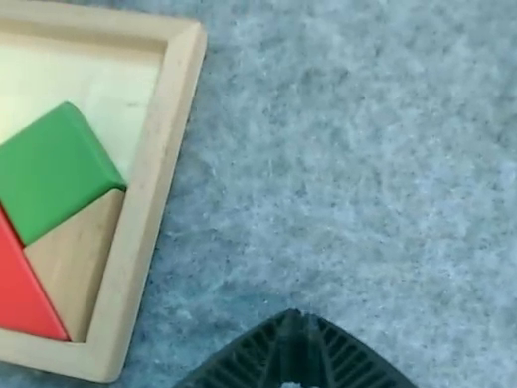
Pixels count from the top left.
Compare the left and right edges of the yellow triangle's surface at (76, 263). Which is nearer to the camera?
right

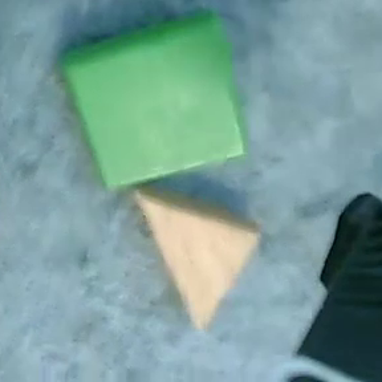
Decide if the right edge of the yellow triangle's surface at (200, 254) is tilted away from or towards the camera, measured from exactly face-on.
away

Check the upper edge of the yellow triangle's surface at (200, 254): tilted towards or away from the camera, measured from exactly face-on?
towards

